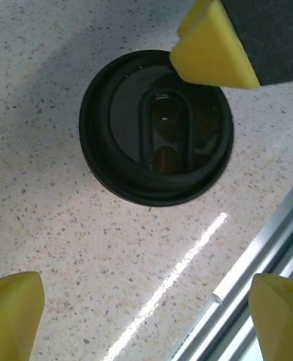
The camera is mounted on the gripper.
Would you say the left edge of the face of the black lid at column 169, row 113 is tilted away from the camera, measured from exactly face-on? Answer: no
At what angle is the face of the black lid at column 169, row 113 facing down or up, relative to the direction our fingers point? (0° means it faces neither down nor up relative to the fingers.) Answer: 35 degrees up
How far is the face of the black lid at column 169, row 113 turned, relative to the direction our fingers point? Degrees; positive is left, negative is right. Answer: -10
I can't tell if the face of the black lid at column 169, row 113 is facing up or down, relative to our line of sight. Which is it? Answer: up
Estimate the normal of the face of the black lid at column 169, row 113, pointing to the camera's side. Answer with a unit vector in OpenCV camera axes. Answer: [0.14, -0.14, -0.98]
